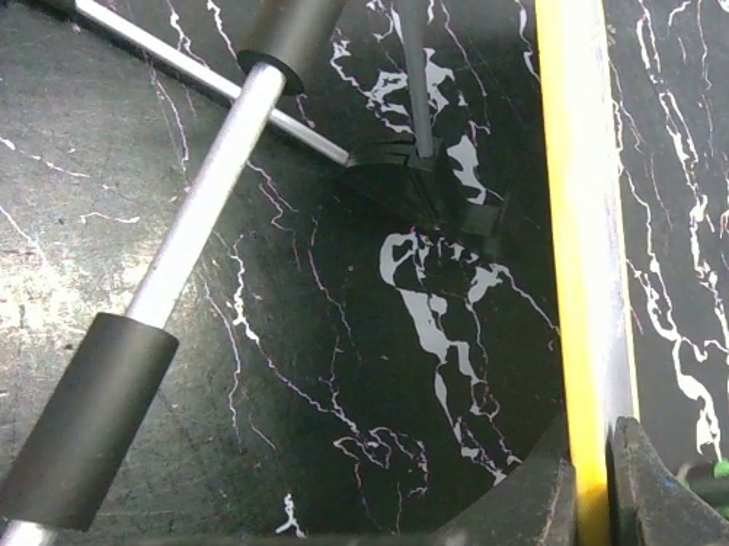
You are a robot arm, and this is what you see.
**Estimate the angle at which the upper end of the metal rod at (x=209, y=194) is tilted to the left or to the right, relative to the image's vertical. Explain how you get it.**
Ends: upper (x=275, y=67); lower (x=143, y=323)
Result: 27° right

